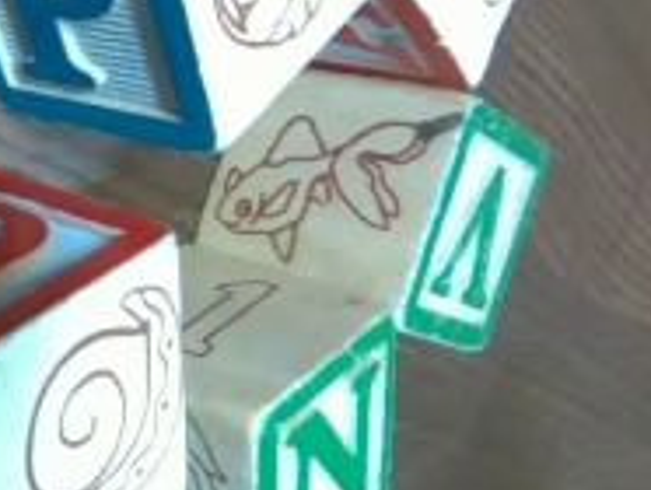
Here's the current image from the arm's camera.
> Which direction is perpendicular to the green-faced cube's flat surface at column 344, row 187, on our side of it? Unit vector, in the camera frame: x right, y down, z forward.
x=-0.42, y=-0.16, z=-0.89
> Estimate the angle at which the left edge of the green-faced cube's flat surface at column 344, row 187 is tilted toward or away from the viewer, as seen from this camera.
25 degrees away
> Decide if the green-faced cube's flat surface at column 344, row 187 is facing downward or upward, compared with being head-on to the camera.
up
